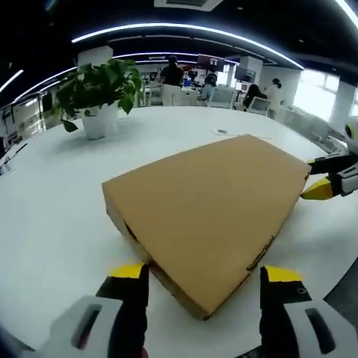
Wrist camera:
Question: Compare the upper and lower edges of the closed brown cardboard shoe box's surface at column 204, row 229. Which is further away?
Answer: the upper edge

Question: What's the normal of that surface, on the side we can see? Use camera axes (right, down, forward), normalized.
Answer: [0.07, -0.75, -0.66]

